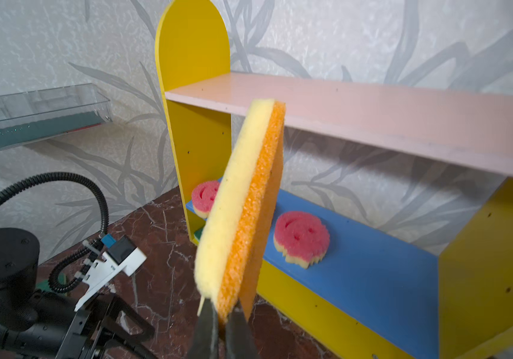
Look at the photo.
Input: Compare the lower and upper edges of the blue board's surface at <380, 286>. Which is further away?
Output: upper
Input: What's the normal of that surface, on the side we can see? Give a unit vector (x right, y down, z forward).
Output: (0.05, -0.82, -0.57)
